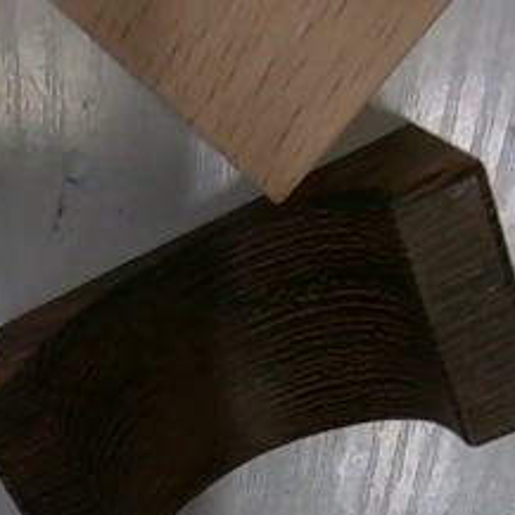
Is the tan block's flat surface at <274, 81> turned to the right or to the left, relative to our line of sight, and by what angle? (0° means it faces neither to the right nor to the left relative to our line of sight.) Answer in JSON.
{"direction": "right", "degrees": 4}
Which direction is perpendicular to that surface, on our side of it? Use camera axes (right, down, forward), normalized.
x=0.06, y=0.26, z=-0.96
